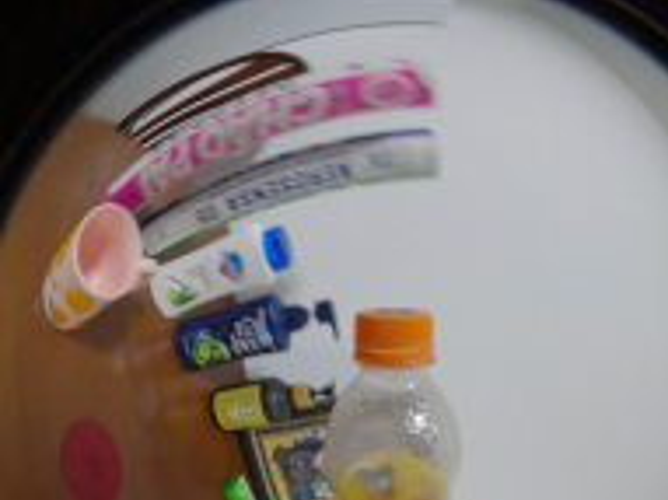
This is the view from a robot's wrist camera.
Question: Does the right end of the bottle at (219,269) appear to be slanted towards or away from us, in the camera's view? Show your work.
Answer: Ends: right (289,247); left (153,298)
Axis, left to right (right, down, forward): x=0.97, y=-0.20, z=-0.13
Result: Towards us

